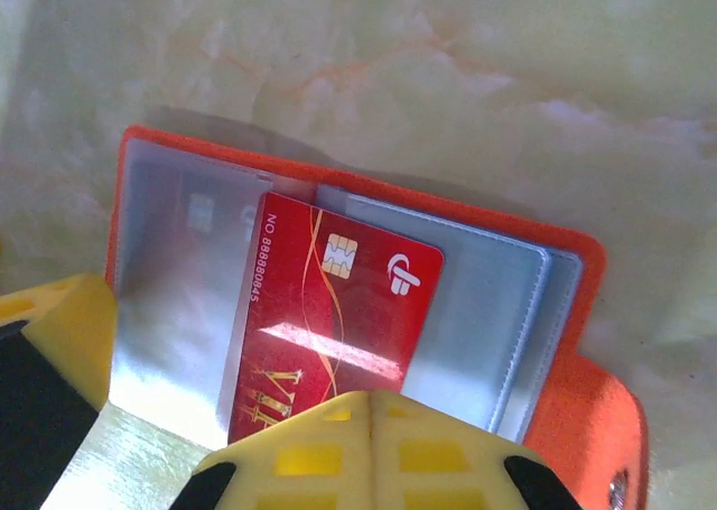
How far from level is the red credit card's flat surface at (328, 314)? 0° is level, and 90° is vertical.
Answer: 4°
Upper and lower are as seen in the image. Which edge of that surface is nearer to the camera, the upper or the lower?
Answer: The upper edge
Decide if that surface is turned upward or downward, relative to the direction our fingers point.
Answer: Upward
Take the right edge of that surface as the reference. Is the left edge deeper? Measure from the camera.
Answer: Yes
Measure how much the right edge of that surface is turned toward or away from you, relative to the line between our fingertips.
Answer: Toward me by 18°
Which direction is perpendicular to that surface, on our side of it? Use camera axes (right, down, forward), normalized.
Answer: [-0.33, 0.22, -0.92]
